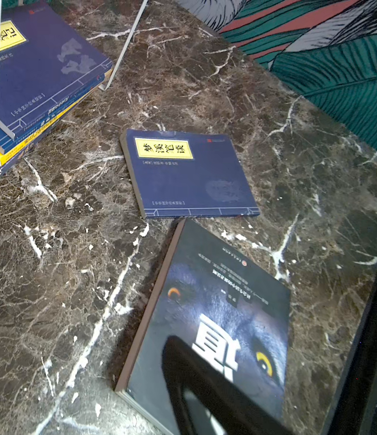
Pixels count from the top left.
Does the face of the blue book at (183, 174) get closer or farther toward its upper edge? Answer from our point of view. farther
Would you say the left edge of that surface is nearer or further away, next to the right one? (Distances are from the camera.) nearer
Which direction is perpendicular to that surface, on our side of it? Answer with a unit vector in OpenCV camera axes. (0.61, -0.38, -0.69)
